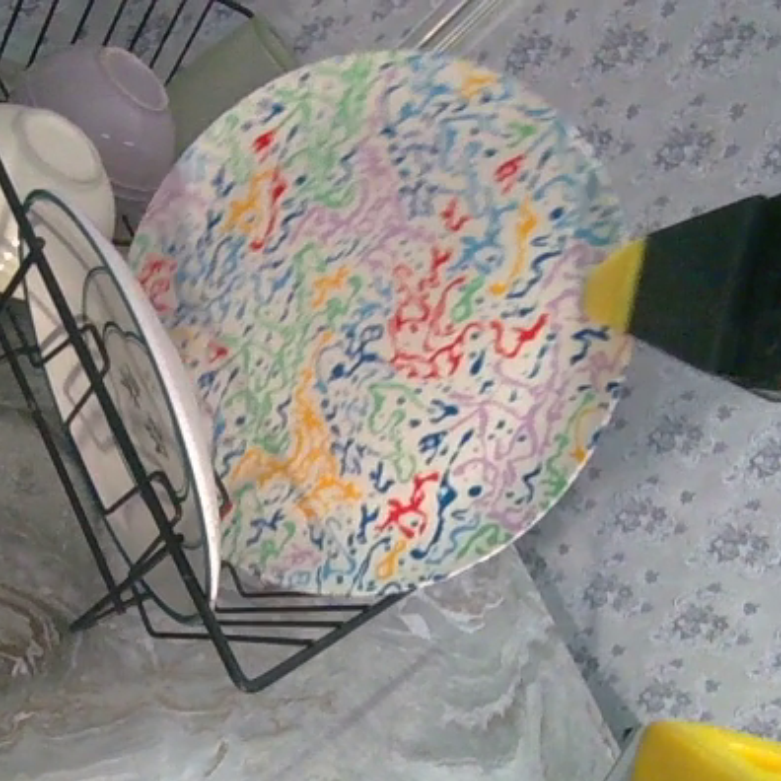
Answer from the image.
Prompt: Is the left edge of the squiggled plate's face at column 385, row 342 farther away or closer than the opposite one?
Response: Farther away

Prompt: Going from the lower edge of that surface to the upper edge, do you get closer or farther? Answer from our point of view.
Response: Farther

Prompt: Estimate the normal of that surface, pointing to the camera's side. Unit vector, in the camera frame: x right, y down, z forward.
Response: [-0.34, -0.13, -0.93]

